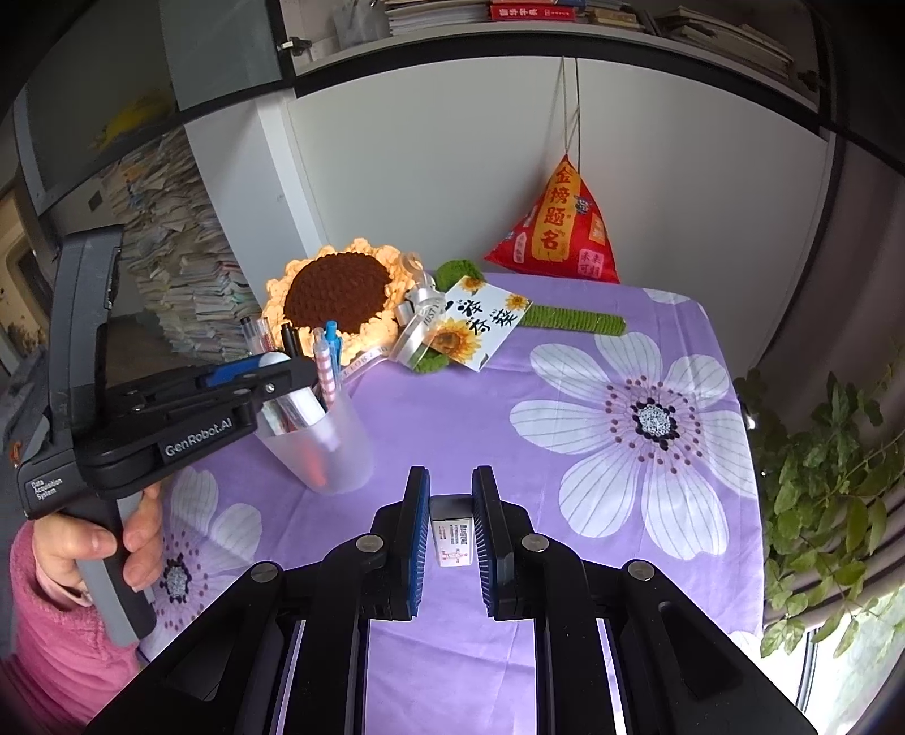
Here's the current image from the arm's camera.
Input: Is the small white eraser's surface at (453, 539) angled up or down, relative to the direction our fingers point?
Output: Down
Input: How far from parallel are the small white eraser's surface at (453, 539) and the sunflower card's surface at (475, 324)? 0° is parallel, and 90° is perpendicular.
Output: 61 degrees
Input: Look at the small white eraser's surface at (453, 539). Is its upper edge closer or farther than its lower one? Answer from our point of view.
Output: Closer
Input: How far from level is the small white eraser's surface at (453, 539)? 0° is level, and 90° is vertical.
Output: 69 degrees
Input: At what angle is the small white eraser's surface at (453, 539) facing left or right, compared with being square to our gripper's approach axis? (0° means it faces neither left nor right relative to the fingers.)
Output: Right by 2 degrees
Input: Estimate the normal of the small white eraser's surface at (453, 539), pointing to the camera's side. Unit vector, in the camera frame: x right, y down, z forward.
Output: x=0.04, y=0.41, z=-0.91
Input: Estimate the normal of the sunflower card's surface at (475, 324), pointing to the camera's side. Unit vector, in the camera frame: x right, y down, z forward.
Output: x=-0.09, y=-0.59, z=-0.81
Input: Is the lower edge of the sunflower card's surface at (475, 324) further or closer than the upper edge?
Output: Closer
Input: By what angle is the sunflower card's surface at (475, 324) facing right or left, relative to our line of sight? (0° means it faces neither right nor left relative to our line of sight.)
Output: Left by 3 degrees
